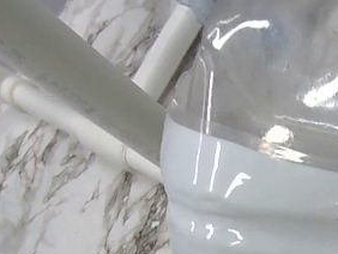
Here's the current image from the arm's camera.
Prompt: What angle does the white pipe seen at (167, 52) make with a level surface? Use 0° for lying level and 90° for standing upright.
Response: 1°

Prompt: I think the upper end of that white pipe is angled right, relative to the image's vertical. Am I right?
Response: yes

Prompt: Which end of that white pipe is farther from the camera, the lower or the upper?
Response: upper

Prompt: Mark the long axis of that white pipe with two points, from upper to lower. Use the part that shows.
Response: (192, 11) and (144, 91)

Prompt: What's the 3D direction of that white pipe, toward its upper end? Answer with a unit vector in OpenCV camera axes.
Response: x=0.53, y=-0.84, z=0.12

